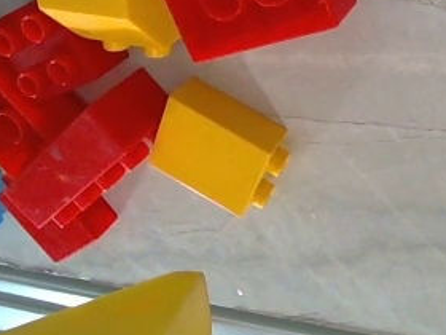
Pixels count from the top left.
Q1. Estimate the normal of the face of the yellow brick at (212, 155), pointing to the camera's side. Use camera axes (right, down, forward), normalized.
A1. x=-0.43, y=0.53, z=-0.73

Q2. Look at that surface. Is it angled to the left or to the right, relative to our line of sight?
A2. left

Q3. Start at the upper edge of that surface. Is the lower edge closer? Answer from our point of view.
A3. no

